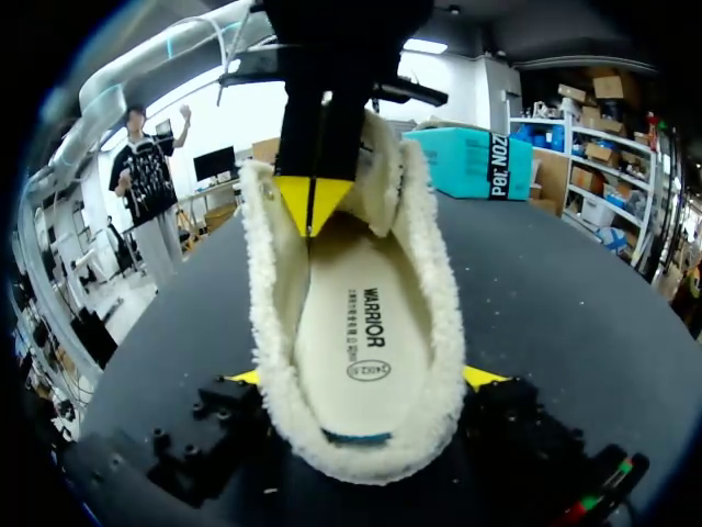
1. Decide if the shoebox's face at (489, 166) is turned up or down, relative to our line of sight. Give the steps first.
Normal (right, down, forward): [0.10, 0.48, -0.87]
Result: Down.
